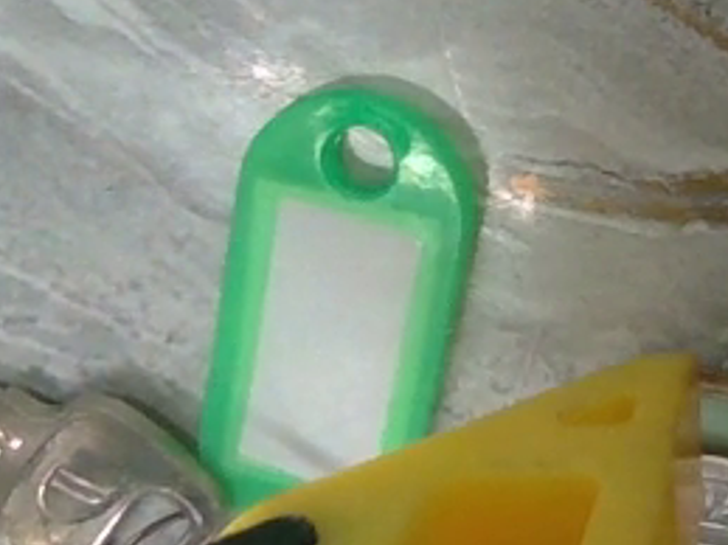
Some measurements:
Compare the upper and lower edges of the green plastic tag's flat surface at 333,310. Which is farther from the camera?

Lower.

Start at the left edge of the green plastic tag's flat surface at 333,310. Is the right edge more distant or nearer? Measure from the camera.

Nearer.

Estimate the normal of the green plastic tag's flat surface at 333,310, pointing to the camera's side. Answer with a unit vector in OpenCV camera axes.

(-0.38, 0.44, -0.82)

